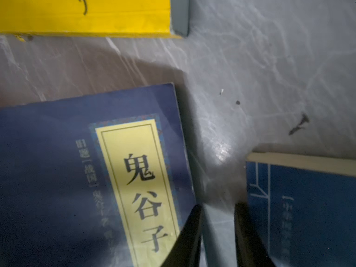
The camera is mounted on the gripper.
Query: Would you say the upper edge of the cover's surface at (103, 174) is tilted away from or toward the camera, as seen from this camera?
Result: toward the camera
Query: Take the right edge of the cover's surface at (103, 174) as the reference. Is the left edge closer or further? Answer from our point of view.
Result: further
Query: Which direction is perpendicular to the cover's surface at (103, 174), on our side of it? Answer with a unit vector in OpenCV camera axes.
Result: x=-0.10, y=0.24, z=-0.97
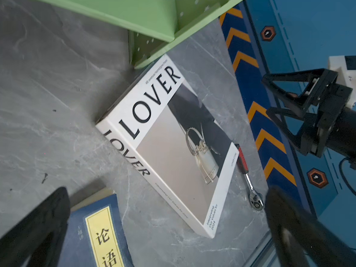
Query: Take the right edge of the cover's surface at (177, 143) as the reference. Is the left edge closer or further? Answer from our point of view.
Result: closer
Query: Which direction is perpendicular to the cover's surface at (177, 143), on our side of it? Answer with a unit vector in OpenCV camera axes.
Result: x=0.65, y=-0.14, z=-0.74
